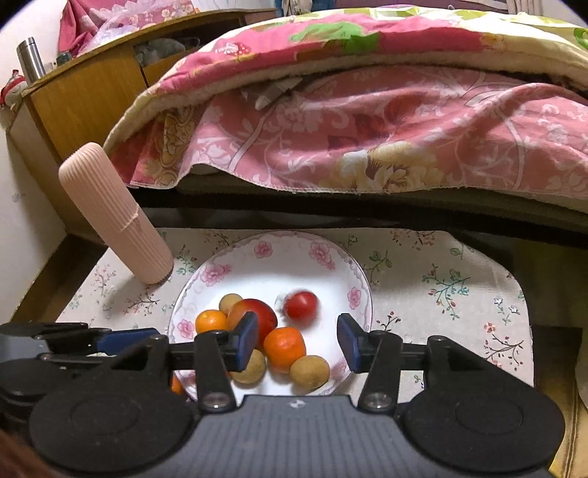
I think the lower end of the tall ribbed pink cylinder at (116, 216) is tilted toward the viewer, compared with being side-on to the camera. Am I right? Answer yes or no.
No.
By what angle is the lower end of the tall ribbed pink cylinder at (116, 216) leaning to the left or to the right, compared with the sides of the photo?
37 degrees right.
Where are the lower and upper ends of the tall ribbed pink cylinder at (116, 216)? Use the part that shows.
(166, 276) and (73, 153)
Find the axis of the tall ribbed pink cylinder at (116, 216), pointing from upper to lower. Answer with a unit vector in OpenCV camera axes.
(0.24, 0.68, 0.70)
